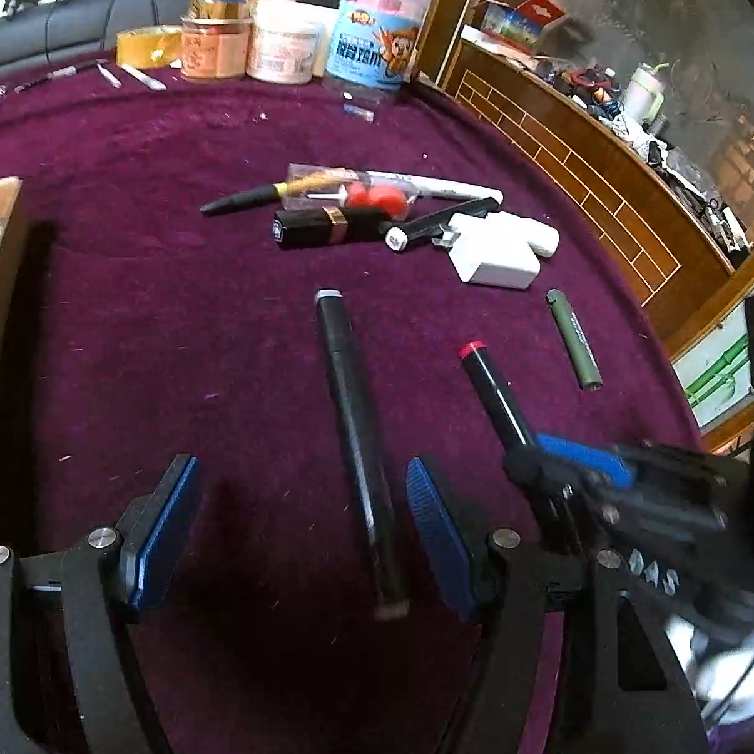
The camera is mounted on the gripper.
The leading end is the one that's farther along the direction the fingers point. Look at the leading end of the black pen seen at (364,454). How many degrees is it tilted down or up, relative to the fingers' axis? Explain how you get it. Ends: upper (325,288); lower (396,619)
Axis, lower to upper (right, down, forward): (-0.24, -0.88, 0.42)
Fingers: (-0.20, -0.30, 0.93)
Result: up by 45 degrees
